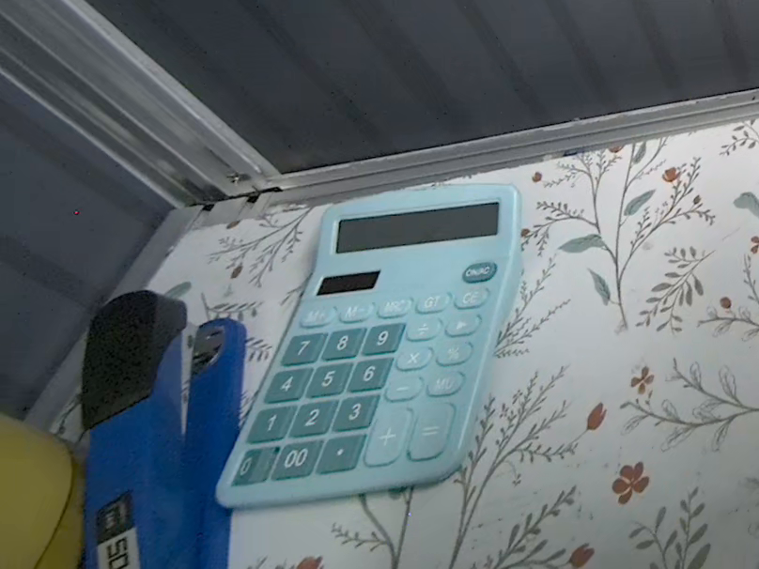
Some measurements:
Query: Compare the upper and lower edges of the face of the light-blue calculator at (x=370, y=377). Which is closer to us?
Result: lower
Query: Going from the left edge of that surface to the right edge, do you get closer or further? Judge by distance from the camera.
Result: closer
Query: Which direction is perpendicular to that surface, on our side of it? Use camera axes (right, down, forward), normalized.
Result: x=-0.54, y=-0.40, z=-0.74
